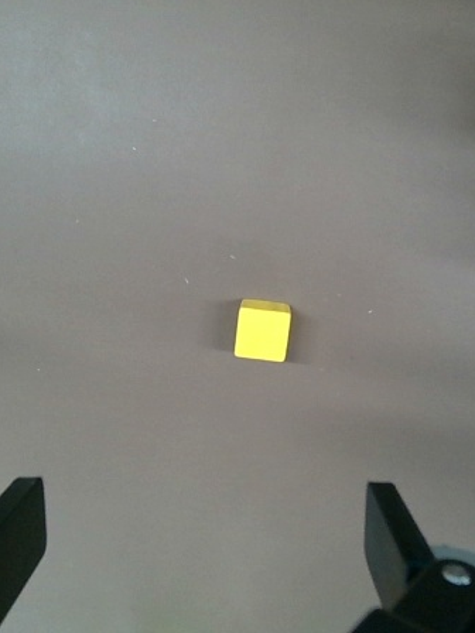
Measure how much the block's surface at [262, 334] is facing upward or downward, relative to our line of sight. 13° downward
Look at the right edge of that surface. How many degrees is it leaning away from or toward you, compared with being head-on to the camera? 1° toward me
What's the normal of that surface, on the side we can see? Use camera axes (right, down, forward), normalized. (-0.06, 0.20, -0.98)
